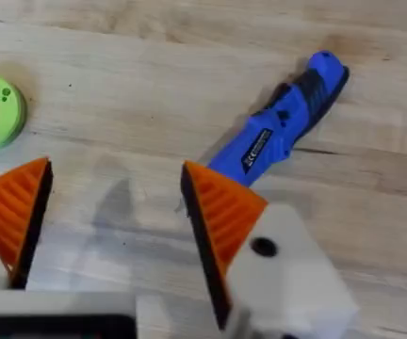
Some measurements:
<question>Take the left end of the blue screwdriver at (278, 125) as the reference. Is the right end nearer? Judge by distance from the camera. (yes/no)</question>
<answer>No.</answer>
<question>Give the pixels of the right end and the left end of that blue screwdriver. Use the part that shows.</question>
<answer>(343, 61) and (223, 180)</answer>
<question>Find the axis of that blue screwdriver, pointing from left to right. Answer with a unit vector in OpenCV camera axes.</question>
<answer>(0.68, -0.69, 0.24)</answer>
